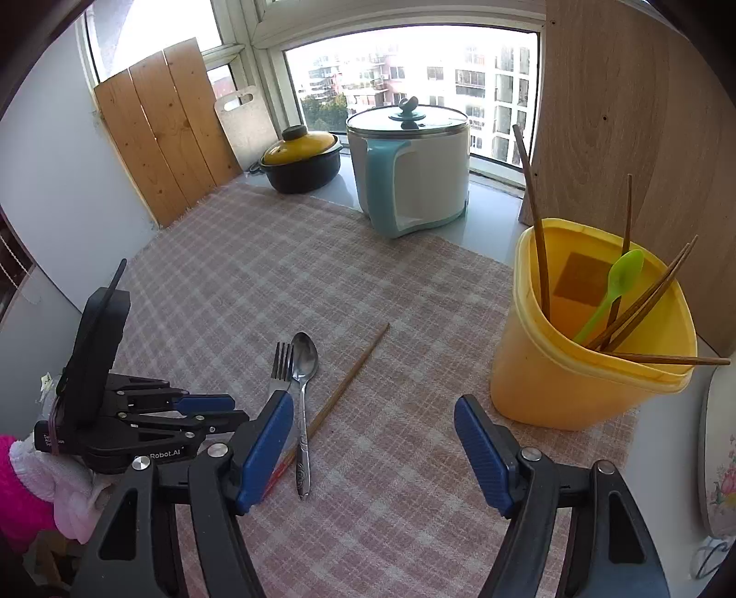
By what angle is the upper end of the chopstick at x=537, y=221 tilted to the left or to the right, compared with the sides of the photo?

Left by 9 degrees.

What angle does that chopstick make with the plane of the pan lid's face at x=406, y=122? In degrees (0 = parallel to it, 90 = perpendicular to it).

67 degrees.

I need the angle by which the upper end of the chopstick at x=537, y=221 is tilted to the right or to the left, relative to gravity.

Left by 23 degrees.

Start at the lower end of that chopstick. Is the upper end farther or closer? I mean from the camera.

Closer.

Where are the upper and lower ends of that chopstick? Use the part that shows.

x=514, y=124 and x=545, y=320

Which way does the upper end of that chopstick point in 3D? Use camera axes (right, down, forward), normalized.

x=-0.43, y=-0.75, z=-0.51

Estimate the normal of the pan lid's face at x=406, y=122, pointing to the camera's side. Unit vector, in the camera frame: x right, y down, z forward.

x=-0.14, y=-0.63, z=-0.77

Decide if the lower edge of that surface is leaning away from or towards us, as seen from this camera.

Towards.

